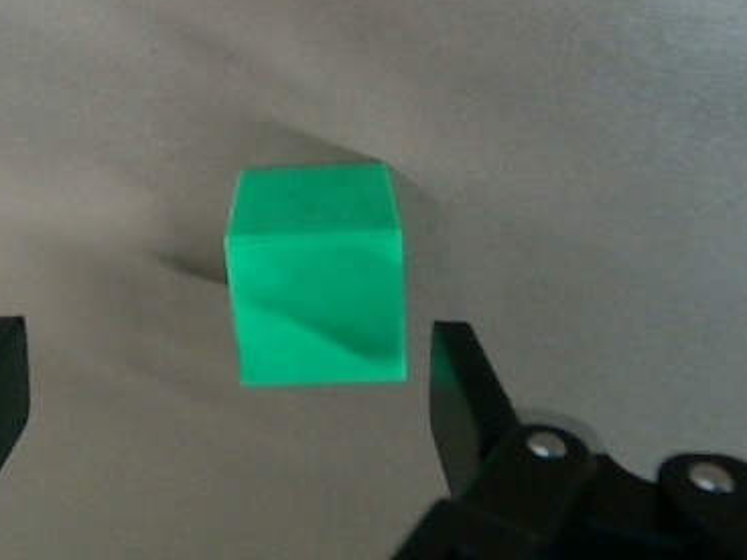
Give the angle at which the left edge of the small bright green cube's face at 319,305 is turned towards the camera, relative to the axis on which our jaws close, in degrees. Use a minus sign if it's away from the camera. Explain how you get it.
Normal (right, down, forward): x=0.04, y=0.48, z=-0.88
Line between the fingertips: x=0.99, y=-0.03, z=0.11
Result: -4
